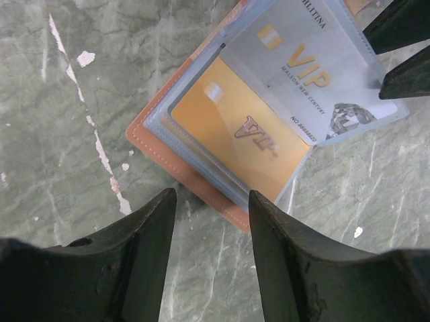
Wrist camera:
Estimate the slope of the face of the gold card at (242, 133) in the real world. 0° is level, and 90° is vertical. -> 7°
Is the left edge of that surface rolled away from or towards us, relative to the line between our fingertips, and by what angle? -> Towards by 26°
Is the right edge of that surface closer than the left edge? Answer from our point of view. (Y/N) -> N
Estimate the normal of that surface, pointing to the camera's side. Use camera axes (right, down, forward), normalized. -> [0.42, 0.09, -0.90]
